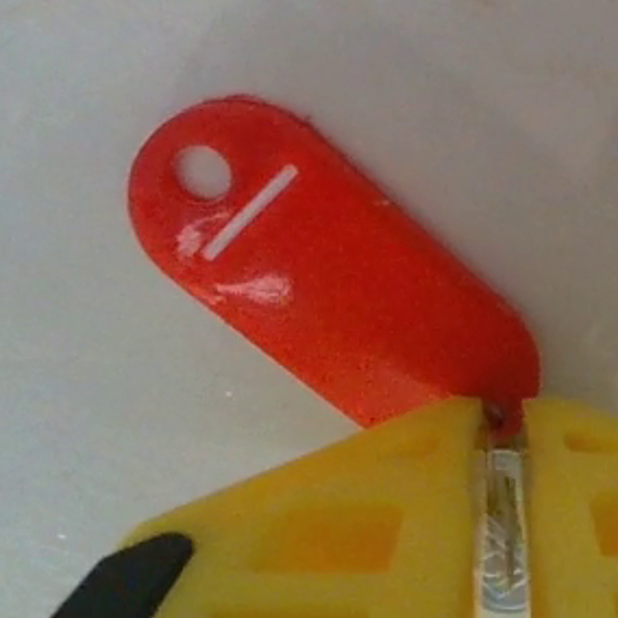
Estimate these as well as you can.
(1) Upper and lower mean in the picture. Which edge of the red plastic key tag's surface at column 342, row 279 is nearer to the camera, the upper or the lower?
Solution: upper
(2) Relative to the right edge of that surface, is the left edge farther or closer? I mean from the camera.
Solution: farther
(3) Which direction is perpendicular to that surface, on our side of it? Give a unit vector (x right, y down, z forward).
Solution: x=-0.16, y=0.49, z=-0.86
